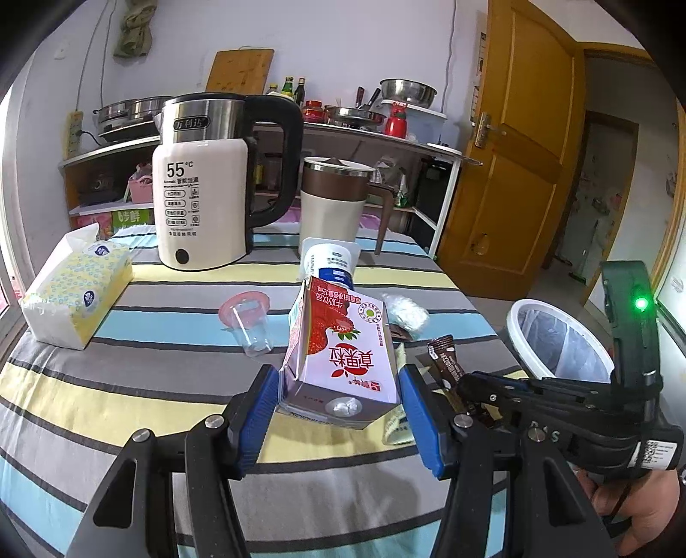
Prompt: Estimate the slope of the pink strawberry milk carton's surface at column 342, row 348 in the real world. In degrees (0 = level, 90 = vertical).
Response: 15°

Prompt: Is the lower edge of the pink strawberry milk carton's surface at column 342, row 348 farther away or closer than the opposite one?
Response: closer

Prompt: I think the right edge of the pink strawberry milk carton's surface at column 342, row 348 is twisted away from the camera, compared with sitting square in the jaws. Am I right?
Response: yes

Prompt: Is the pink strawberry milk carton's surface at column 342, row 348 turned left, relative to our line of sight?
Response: no

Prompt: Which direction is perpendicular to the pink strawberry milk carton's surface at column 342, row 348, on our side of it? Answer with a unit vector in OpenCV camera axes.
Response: x=0.41, y=-0.77, z=-0.49

